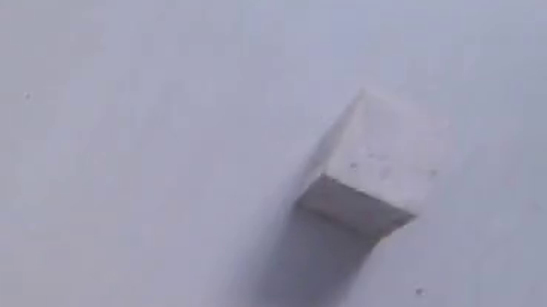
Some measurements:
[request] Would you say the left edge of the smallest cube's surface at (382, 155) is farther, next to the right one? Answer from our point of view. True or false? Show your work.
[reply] Normal (right, down, forward): (0.23, -0.37, -0.90)
Result: false
